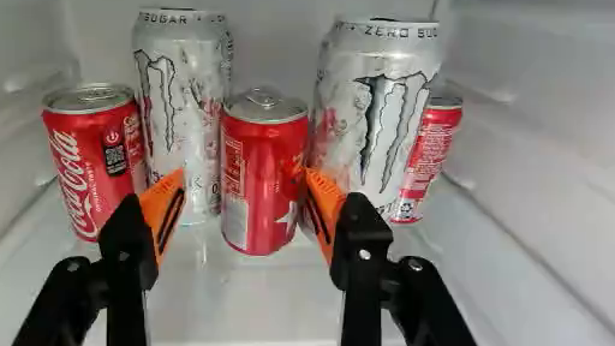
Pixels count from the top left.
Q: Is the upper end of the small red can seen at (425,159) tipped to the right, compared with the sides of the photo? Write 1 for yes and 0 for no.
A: 1
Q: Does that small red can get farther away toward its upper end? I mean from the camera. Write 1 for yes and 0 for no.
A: 0
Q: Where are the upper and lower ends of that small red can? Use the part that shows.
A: (451,90) and (400,225)
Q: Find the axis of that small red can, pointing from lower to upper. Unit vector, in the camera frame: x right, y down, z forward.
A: (0.18, -0.85, -0.50)
